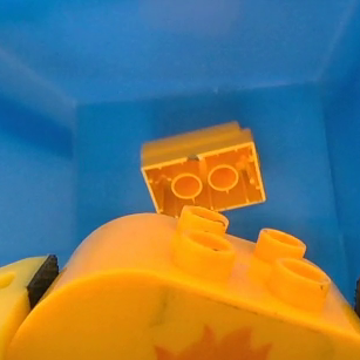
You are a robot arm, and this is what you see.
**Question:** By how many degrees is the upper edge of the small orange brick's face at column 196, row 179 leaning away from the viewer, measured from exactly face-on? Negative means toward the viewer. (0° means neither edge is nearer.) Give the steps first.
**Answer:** Normal (right, down, forward): [-0.03, 0.47, -0.88]
Result: -28

